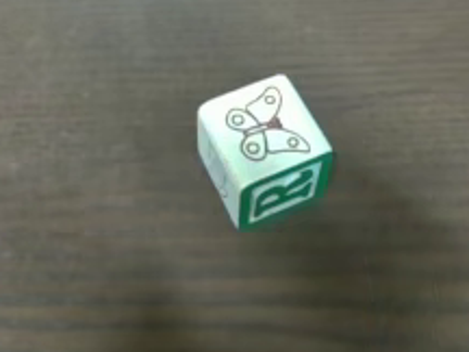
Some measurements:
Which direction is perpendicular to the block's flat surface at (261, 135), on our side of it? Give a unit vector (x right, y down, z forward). (-0.02, -0.44, -0.90)
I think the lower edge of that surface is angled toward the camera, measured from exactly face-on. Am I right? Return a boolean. true
